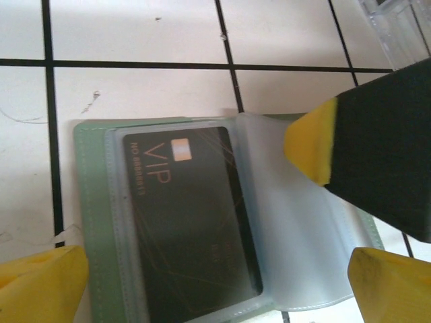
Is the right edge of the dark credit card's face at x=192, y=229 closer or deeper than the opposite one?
deeper
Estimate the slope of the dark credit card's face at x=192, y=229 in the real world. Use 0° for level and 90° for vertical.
1°
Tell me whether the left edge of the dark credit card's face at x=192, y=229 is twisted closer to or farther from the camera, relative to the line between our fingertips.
closer to the camera
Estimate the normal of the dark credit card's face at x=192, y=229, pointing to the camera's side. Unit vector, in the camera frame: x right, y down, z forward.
(0.33, -0.24, -0.91)
